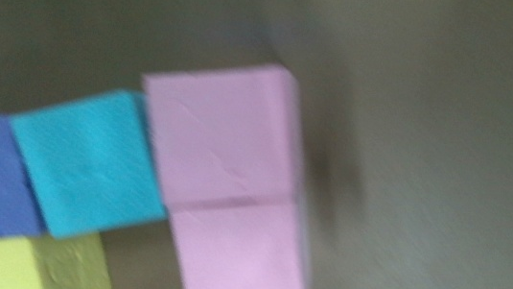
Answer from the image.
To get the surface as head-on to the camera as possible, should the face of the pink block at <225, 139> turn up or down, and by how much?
Turn it 1° up.
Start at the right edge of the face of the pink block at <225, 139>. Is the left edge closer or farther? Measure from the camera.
Farther.
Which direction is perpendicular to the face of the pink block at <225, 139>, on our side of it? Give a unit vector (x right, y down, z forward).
x=-0.17, y=0.02, z=-0.99
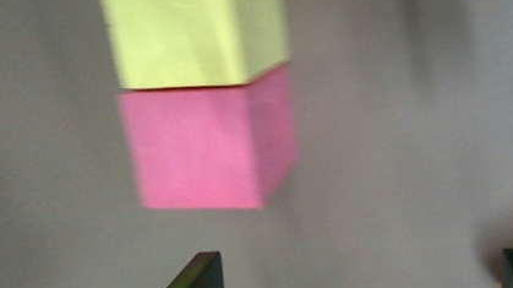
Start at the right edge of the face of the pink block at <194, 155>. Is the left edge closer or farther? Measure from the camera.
Farther.
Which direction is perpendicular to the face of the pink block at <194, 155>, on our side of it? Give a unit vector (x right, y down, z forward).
x=-0.39, y=0.36, z=-0.85
